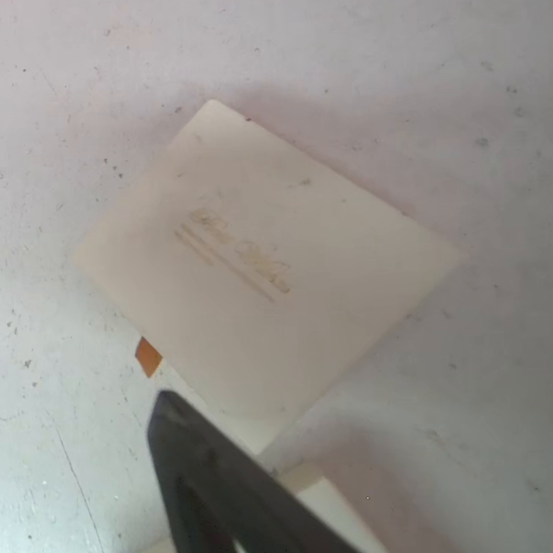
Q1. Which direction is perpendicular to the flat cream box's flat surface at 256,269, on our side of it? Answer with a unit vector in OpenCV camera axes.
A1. x=0.07, y=-0.16, z=-0.98

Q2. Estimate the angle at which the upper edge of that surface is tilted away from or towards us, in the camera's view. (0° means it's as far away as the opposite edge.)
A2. 10° away from us

